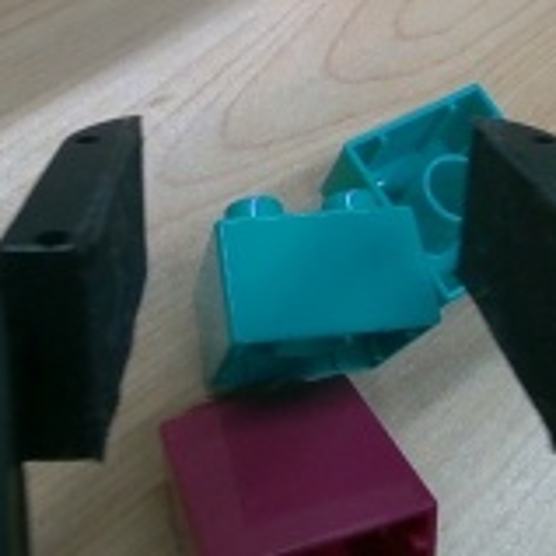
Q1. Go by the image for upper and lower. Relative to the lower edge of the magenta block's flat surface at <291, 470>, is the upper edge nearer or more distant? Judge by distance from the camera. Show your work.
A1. Normal (right, down, forward): (-0.05, -0.82, -0.57)
Result: more distant

